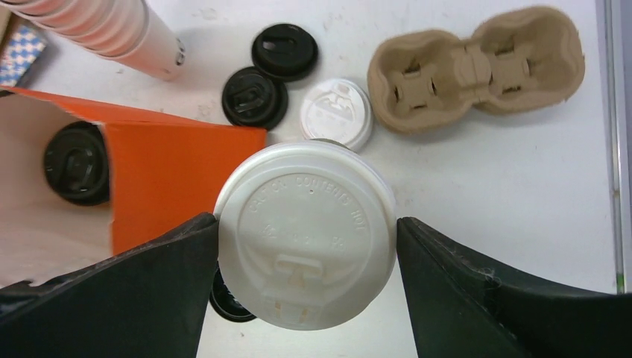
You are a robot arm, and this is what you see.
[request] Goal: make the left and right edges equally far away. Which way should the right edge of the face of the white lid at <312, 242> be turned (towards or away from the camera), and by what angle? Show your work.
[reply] Normal (right, down, forward): x=-0.10, y=0.20, z=-0.97
Result: Turn it 7° away from the camera.
